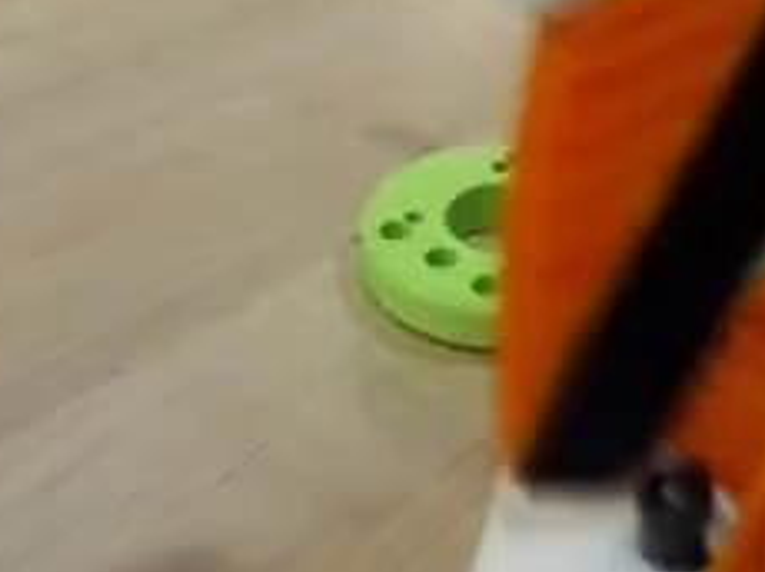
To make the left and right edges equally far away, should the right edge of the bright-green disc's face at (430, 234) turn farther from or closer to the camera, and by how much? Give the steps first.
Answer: Normal (right, down, forward): [-0.04, -0.75, -0.66]
Result: Turn it farther from the camera by 1 degree
